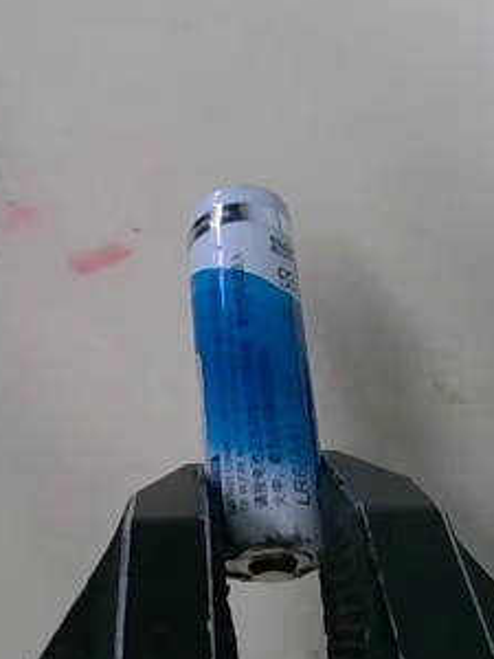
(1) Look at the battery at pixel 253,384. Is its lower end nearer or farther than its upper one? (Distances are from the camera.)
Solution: Nearer
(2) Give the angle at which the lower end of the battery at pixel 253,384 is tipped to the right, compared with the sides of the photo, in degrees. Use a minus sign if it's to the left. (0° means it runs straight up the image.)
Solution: 6
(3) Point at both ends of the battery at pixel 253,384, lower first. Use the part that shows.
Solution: 275,579 and 231,186
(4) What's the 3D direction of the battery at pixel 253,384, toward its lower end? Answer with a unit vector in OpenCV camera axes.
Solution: [0.10, 0.83, -0.56]
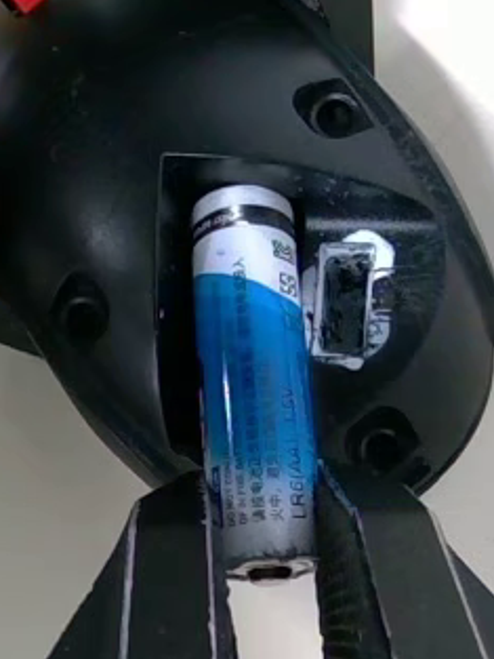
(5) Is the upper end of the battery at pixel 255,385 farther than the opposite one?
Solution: Yes
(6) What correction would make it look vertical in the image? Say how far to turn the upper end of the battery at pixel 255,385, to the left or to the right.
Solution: Turn it 4 deg right
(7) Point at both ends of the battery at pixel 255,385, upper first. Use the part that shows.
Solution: 240,185 and 269,580
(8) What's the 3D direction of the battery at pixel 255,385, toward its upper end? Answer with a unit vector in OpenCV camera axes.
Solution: [-0.07, -0.92, 0.40]
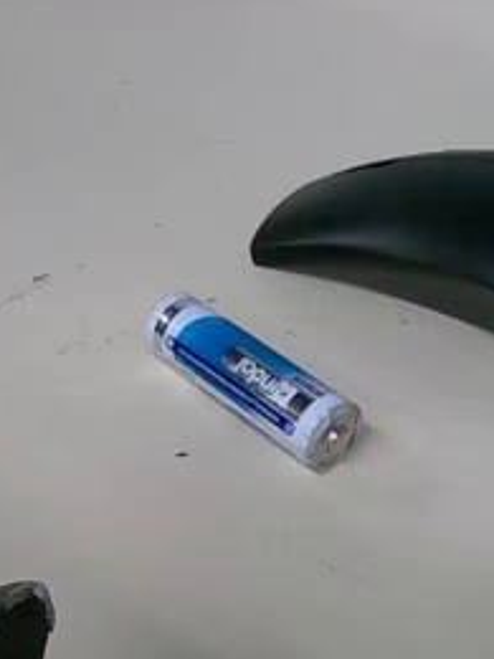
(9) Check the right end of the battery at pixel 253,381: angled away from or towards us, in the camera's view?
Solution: Towards
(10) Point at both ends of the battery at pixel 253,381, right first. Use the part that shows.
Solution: 349,449 and 154,310
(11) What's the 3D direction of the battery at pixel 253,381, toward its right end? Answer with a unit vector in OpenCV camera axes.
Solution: [0.65, 0.43, -0.63]
